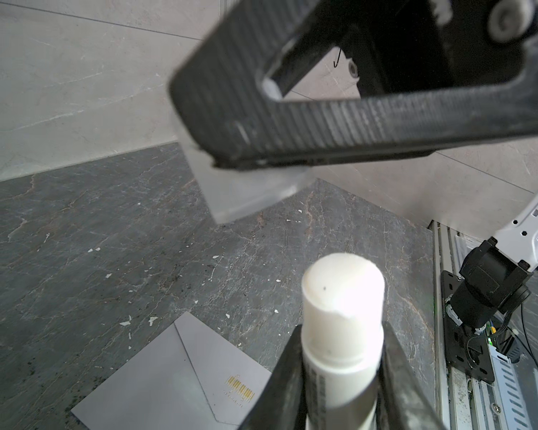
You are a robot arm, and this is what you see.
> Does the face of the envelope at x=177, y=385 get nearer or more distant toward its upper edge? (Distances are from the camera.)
more distant
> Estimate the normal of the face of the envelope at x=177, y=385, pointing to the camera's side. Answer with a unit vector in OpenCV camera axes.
[0.12, -0.79, -0.59]
